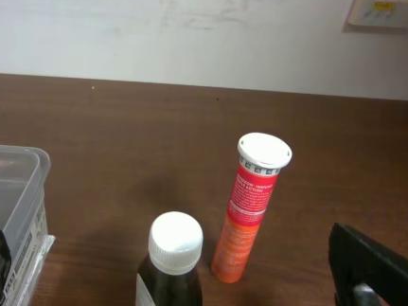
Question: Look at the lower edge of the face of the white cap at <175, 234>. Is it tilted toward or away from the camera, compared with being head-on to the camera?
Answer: toward

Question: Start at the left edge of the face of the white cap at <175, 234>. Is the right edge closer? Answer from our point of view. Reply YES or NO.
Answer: NO

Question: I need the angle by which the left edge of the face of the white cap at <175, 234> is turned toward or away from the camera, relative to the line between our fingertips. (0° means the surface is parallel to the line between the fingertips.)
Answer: toward by 5°

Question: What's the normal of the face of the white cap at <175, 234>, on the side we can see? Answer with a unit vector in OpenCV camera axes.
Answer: [0.18, -0.77, -0.61]

